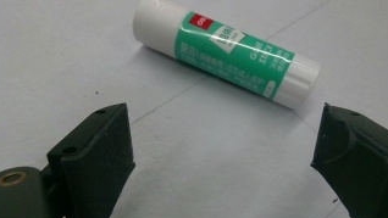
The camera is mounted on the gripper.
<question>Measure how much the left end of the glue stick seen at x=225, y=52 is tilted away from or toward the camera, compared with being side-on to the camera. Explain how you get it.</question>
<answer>Ends: left x=135, y=15; right x=311, y=87
Axis, right to left (right, down, forward): [-0.89, -0.39, 0.23]
Result: 13° away from the camera.</answer>
